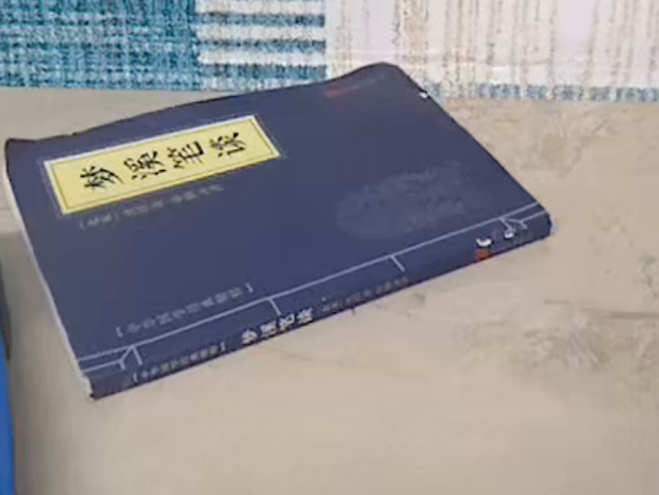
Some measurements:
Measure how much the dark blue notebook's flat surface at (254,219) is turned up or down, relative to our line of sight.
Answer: Up by 52°
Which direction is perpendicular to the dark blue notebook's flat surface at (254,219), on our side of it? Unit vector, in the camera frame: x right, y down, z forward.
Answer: x=0.01, y=-0.77, z=-0.63
